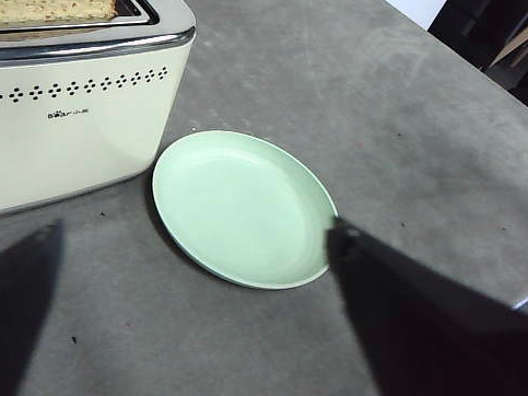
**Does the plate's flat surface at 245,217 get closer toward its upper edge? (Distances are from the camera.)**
No.

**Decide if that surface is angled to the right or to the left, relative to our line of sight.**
To the right.

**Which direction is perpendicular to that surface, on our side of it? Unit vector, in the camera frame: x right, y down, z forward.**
[0.36, -0.62, -0.70]

